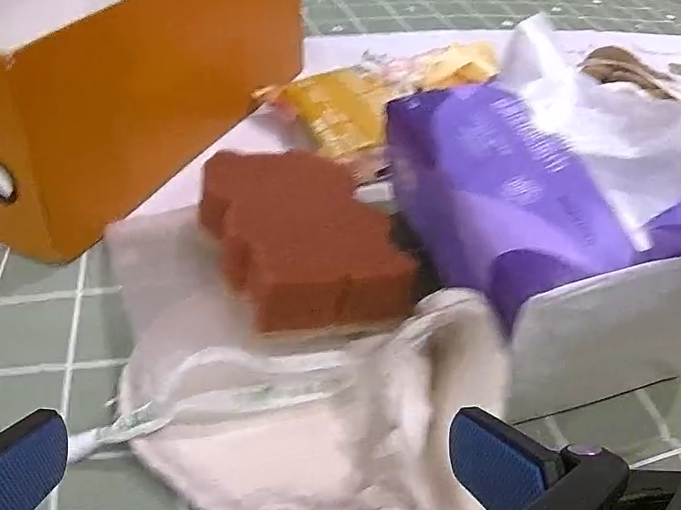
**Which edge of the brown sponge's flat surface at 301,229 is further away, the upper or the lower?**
Upper

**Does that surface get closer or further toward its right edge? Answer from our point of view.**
Further

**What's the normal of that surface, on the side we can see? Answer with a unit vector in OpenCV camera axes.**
(0.12, -0.82, -0.56)

